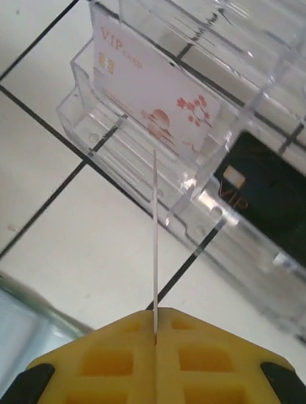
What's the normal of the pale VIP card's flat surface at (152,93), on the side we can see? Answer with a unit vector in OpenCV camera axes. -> (-0.67, 0.59, -0.45)
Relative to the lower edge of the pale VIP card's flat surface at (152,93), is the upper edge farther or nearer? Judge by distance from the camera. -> nearer
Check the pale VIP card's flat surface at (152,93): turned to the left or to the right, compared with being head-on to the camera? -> left
